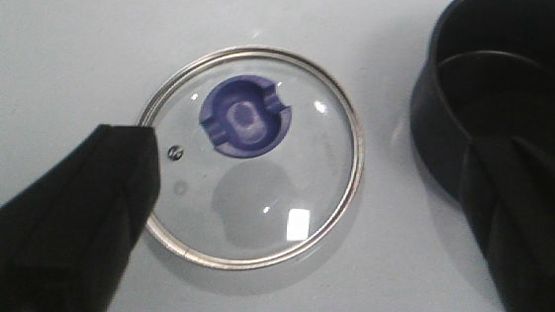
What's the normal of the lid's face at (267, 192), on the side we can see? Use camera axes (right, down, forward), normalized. (-0.01, -0.38, -0.92)
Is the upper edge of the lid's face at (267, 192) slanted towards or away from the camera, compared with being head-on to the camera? Away
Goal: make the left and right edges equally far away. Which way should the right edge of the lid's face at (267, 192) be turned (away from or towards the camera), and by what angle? Turn it 2° away from the camera
